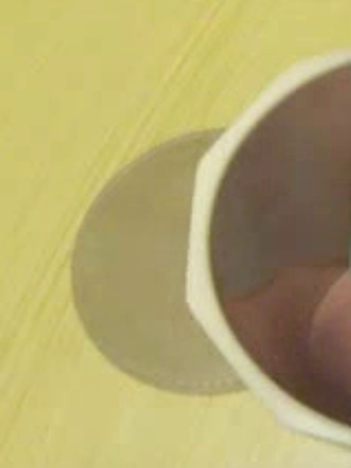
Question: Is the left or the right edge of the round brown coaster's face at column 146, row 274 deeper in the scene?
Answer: Left.

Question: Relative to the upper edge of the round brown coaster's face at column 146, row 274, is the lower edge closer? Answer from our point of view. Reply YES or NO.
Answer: YES

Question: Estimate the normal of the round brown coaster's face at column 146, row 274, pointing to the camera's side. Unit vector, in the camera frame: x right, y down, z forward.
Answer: x=-0.36, y=-0.37, z=-0.85

